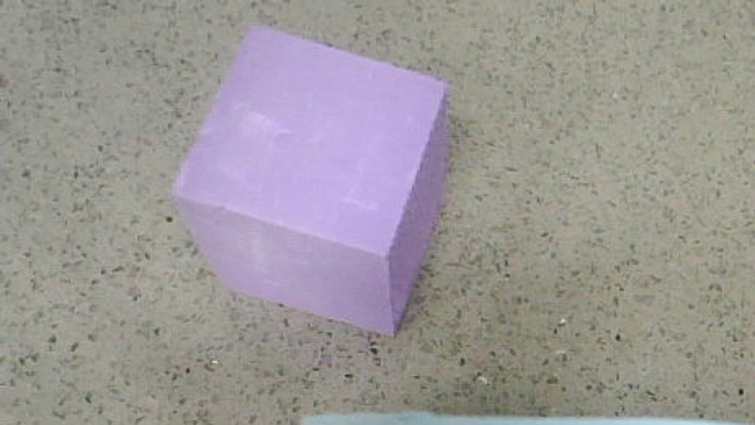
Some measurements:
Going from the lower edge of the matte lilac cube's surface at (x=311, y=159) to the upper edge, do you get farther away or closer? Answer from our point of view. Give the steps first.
Normal (right, down, forward): x=-0.04, y=-0.49, z=-0.87
Result: farther away

